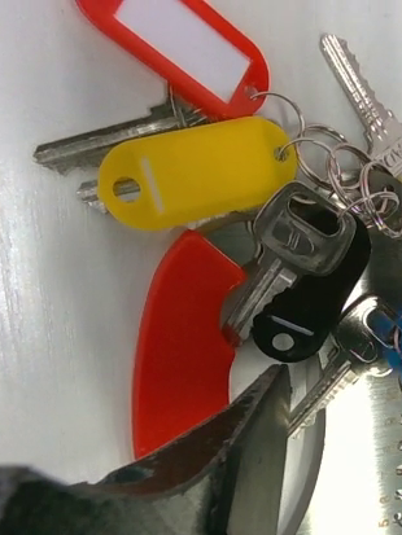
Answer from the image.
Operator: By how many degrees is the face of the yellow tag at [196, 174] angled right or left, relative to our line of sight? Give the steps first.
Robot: Normal (right, down, forward): x=0.08, y=0.03, z=-1.00
Result: right by 5 degrees
